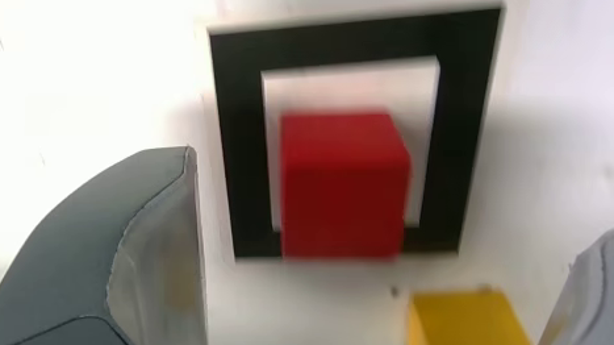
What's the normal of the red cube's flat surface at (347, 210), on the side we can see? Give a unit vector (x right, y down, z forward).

[0.06, 0.48, -0.87]

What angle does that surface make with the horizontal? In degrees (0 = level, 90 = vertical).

2 degrees

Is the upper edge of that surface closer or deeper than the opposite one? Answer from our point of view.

closer

